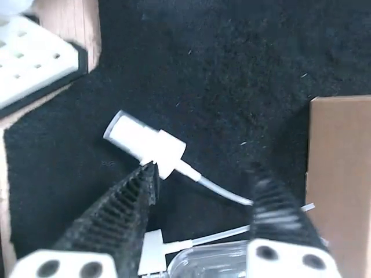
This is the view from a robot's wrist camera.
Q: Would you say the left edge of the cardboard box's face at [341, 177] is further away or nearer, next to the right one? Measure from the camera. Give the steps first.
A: Normal (right, down, forward): x=-0.98, y=0.03, z=-0.21
Result: further away
